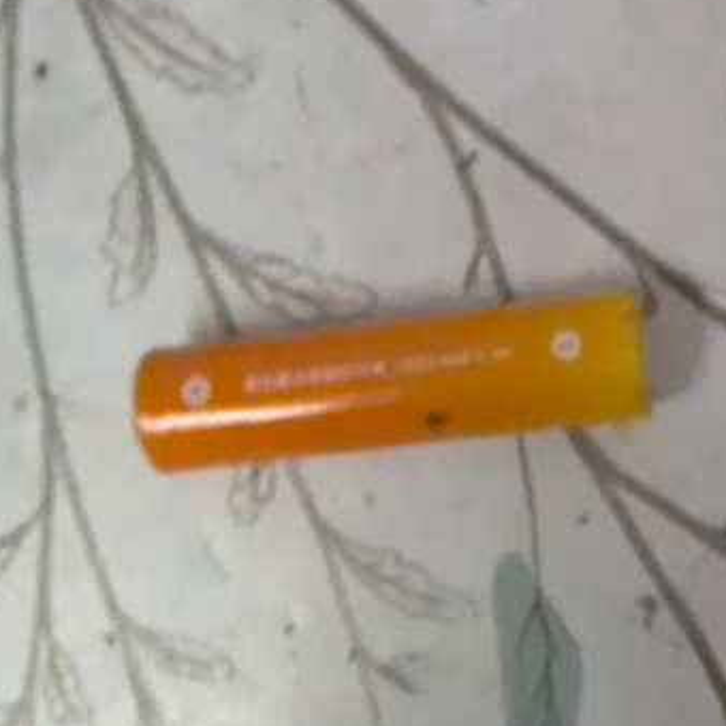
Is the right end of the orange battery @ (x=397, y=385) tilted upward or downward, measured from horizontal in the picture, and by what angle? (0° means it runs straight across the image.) 7° up.
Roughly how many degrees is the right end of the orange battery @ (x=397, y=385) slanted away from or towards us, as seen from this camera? 15° towards.
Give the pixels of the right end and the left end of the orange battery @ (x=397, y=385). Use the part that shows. (x=646, y=353) and (x=135, y=419)
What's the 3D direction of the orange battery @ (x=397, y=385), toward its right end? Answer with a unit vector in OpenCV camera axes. [0.96, -0.12, -0.27]
